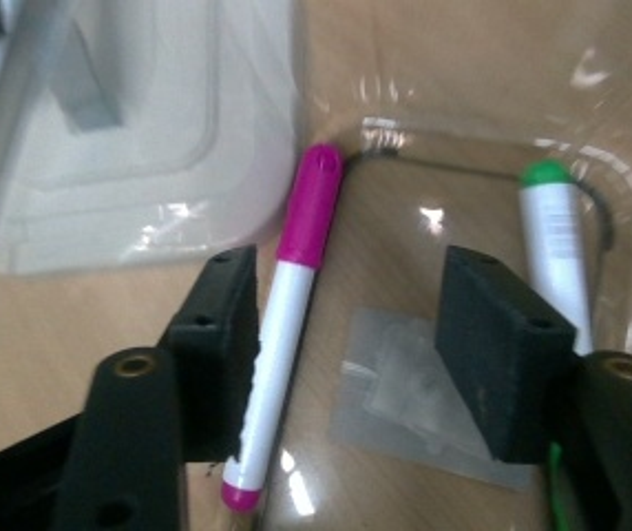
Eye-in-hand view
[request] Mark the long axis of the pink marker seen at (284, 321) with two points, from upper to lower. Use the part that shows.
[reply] (323, 143) and (243, 515)
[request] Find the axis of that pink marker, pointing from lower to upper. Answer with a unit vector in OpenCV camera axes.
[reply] x=0.20, y=-0.97, z=0.11
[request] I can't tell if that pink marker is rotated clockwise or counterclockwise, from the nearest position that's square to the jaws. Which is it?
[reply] clockwise
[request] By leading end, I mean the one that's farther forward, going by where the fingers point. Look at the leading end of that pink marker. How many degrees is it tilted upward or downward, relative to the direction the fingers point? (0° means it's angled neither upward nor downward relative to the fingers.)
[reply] upward by 66°
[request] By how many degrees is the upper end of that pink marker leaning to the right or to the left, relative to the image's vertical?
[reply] to the right by 12°
